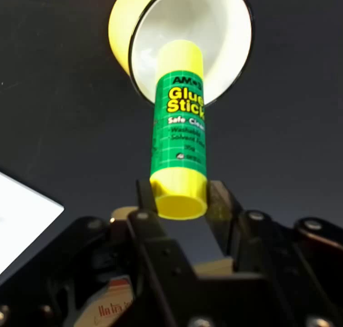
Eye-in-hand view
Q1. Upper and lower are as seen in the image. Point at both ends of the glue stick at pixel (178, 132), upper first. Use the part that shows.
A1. (178, 40) and (178, 219)

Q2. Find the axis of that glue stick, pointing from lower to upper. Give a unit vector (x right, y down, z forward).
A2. x=0.01, y=-0.88, z=0.48

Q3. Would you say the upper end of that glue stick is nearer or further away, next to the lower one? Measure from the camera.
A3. Further away.

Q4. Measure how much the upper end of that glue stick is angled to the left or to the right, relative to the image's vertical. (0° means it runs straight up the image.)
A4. 0°.

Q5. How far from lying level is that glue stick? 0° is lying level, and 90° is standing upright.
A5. 56°.

